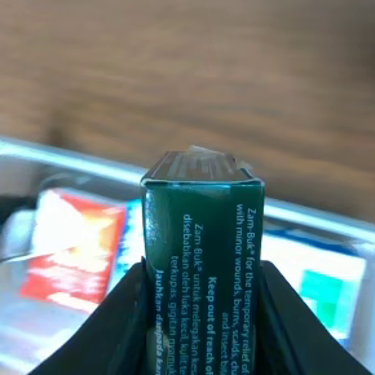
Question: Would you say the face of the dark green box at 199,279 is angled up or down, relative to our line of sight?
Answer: down

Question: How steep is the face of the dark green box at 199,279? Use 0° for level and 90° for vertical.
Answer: 19°

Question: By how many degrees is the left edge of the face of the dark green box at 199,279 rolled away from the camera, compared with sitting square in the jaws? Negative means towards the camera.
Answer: -3

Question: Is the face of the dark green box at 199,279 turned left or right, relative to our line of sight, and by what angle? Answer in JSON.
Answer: {"direction": "right", "degrees": 3}

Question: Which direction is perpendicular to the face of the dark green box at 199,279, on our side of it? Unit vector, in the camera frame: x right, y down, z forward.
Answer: x=0.02, y=0.19, z=-0.98

